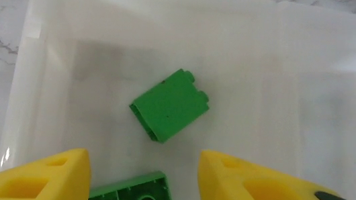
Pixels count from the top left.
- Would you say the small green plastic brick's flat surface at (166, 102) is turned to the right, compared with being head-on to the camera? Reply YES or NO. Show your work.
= Normal (right, down, forward): [0.27, -0.07, -0.96]
Result: YES
